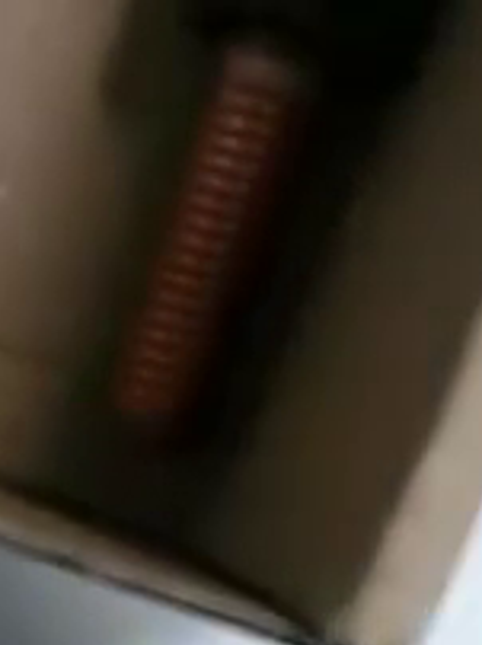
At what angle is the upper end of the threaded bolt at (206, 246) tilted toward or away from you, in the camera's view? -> 2° away.
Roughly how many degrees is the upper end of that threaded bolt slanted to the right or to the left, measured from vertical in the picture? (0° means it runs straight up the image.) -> 20° right.
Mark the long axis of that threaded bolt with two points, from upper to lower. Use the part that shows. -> (281, 45) and (138, 430)
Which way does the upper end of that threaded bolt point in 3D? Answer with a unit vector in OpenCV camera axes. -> [0.36, -0.93, 0.00]
